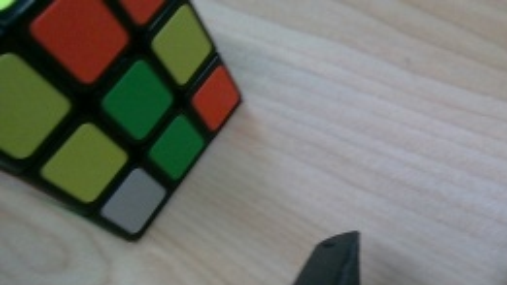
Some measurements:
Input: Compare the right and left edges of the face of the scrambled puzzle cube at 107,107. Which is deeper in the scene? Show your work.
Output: Normal (right, down, forward): (0.75, 0.28, -0.60)
Result: Right
